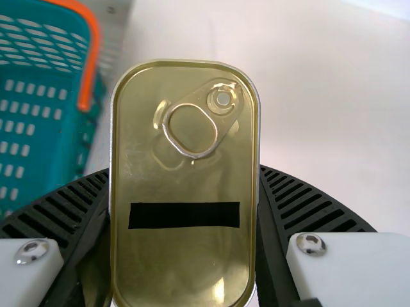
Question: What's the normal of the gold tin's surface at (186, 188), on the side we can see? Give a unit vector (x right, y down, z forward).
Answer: [0.09, -0.01, -1.00]

